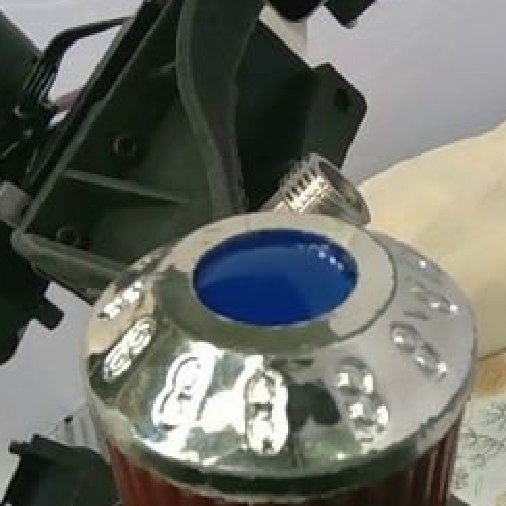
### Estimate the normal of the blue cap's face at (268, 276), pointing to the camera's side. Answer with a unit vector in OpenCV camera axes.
x=-0.05, y=-0.88, z=-0.47

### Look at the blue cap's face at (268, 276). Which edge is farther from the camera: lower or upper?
Upper

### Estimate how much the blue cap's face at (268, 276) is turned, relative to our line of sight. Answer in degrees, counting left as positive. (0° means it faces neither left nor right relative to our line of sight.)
5

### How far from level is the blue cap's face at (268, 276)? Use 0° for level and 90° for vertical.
27 degrees

